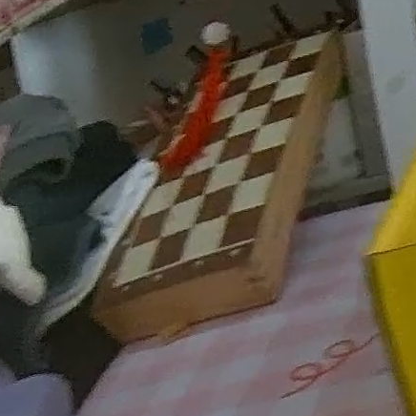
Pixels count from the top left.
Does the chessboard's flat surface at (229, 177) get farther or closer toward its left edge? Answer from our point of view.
farther
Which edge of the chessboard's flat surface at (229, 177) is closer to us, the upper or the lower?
the lower edge
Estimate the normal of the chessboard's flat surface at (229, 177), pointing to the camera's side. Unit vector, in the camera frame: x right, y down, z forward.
x=-0.49, y=-0.67, z=-0.56
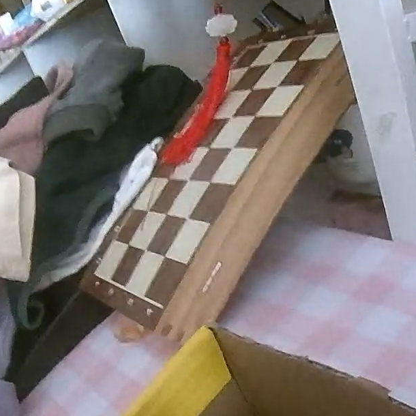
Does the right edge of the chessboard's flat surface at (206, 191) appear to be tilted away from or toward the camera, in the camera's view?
toward the camera
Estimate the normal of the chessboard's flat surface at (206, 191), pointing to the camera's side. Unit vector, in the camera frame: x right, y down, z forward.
x=-0.67, y=-0.53, z=-0.53
